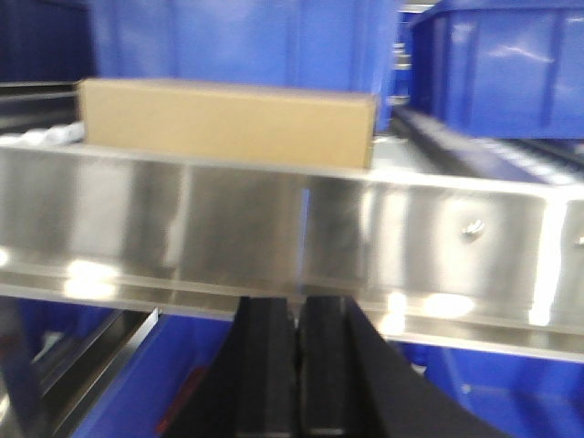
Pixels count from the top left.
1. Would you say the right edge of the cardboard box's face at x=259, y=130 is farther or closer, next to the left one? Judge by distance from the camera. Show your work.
Normal (right, down, forward): (-0.17, 0.30, -0.94)
Result: closer
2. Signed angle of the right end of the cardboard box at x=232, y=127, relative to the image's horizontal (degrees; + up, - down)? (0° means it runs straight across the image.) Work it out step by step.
Ends: right x=373, y=139; left x=77, y=112
Result: -5
